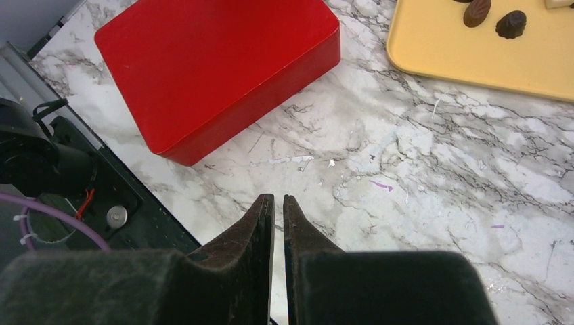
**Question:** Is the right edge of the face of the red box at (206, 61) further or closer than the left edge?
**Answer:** Closer.

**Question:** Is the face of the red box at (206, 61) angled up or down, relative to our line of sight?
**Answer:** Up.

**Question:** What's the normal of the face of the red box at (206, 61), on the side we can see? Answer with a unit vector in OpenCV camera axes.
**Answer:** x=-0.19, y=-0.22, z=-0.96

